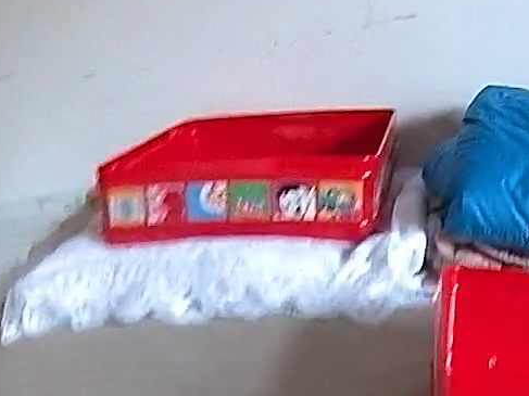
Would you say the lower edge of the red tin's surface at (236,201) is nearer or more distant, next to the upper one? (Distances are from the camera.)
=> more distant
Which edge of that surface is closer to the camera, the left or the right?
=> the right edge
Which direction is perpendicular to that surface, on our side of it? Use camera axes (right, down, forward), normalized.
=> [-0.23, 0.17, -0.96]
